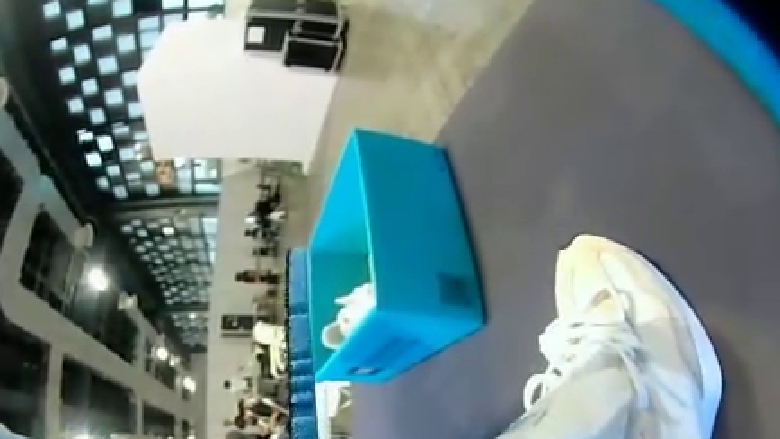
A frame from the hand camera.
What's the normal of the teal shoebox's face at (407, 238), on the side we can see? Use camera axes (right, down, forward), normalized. x=0.35, y=-0.58, z=-0.74
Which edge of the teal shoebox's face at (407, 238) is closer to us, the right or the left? The left edge.
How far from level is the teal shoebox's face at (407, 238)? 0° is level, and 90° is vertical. 89°.
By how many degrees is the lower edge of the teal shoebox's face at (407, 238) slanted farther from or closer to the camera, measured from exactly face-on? 35° closer to the camera.
